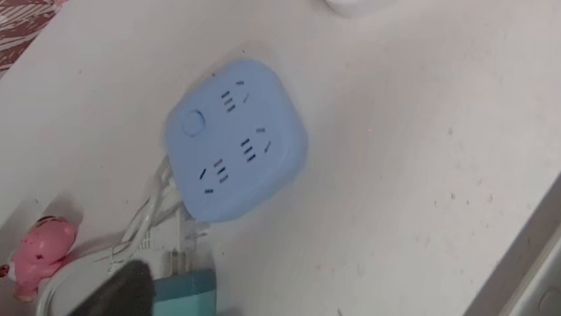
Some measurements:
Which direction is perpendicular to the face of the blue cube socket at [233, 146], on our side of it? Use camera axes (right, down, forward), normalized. [-0.45, -0.12, -0.88]
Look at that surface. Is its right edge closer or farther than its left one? closer
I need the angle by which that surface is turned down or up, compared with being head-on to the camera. 10° up
